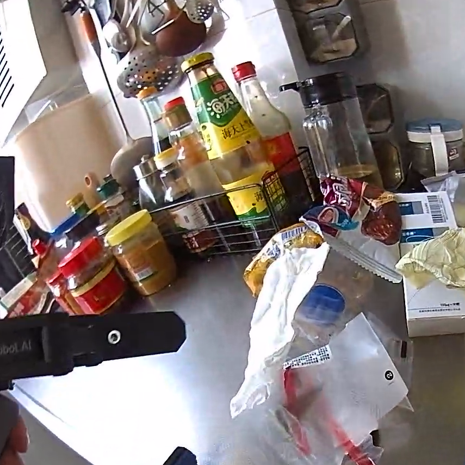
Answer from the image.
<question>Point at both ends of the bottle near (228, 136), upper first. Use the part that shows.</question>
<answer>(200, 53) and (258, 220)</answer>
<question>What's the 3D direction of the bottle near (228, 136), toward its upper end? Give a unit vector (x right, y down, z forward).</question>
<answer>x=-0.37, y=-0.90, z=-0.25</answer>
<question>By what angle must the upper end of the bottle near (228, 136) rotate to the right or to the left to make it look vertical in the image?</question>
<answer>Turn it right by 19 degrees.</answer>
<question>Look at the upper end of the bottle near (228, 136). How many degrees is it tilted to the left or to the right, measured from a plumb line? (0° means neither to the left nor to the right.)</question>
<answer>Right by 1 degree.</answer>
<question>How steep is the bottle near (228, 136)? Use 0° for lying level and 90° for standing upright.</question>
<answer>84 degrees.</answer>
